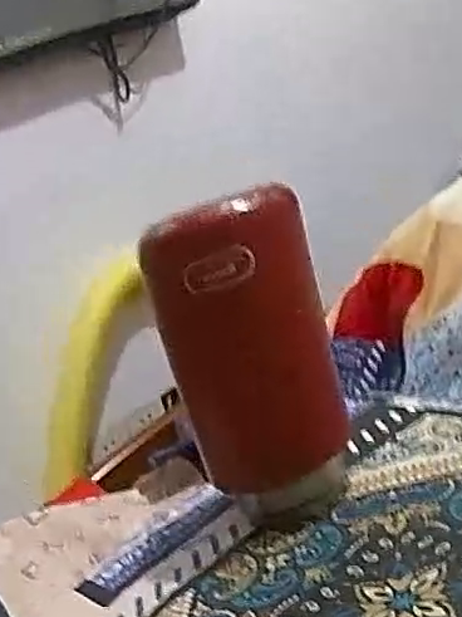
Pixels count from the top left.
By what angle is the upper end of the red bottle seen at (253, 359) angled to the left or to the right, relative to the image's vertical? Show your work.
Ends: upper (219, 199); lower (296, 519)
Result: 13° to the left

